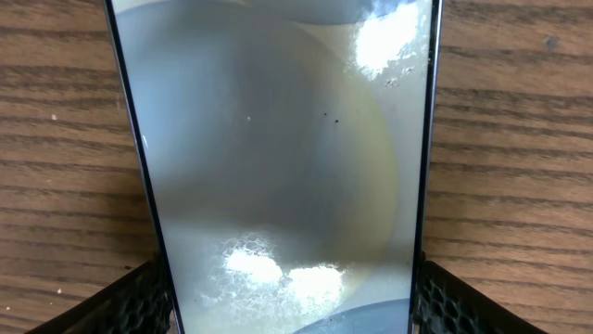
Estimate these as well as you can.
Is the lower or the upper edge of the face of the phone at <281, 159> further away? Lower.
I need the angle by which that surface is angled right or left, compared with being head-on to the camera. Left by 4°.
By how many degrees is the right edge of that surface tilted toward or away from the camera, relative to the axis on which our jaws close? Toward by 1°.
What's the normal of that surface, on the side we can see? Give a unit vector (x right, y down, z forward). [-0.02, 0.30, -0.95]
